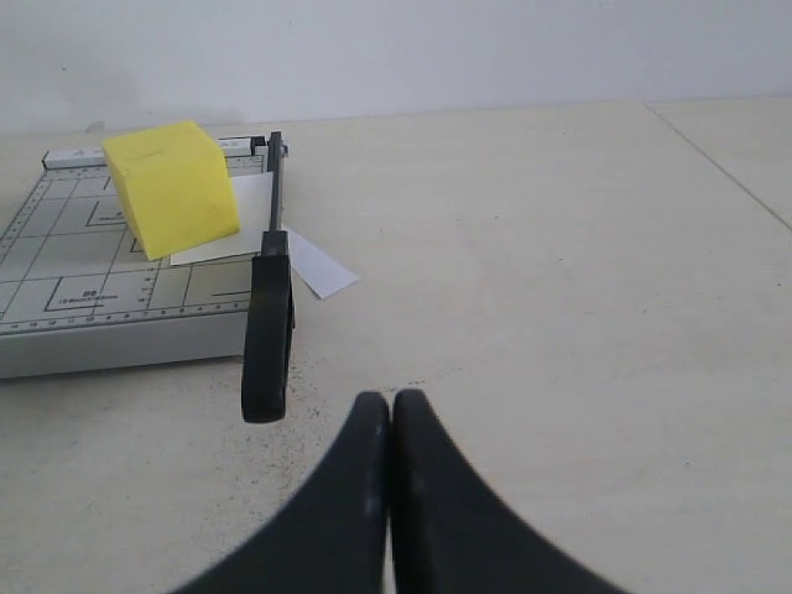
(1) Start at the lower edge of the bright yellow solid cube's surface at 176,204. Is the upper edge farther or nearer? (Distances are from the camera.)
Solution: Nearer
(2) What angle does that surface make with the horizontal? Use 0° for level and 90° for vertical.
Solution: 89 degrees
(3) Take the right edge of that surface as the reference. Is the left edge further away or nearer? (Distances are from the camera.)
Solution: Nearer
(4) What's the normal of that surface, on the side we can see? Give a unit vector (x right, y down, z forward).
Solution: x=0.55, y=0.51, z=-0.66
